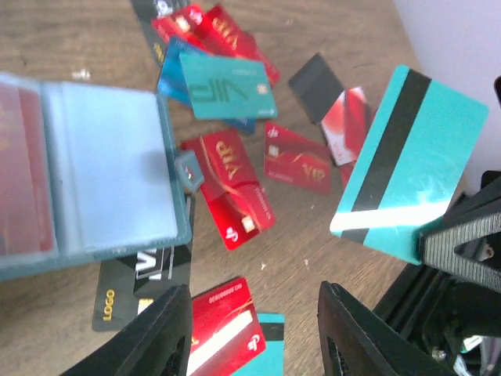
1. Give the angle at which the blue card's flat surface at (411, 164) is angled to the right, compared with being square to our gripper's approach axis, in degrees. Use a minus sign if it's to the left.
4
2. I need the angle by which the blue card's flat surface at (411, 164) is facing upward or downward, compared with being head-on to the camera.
Downward by 4 deg.
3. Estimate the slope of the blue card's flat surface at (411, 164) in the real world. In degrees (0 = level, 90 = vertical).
40 deg.
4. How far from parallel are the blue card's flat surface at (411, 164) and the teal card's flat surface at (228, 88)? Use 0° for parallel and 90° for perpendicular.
39 deg.
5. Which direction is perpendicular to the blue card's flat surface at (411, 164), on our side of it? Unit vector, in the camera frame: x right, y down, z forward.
(0.05, 0.12, -0.99)
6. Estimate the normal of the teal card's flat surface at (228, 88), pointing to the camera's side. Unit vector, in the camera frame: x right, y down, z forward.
(0.57, -0.24, -0.79)
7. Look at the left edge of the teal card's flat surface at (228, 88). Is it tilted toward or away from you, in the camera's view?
Toward me.
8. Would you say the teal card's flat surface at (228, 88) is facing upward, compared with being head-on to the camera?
Yes.
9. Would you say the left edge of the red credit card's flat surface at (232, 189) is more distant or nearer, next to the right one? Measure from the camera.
Nearer.
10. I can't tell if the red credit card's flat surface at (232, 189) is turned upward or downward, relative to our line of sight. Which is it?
Upward.
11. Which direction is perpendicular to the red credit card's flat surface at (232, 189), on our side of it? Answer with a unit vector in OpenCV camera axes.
(0.59, -0.24, -0.77)
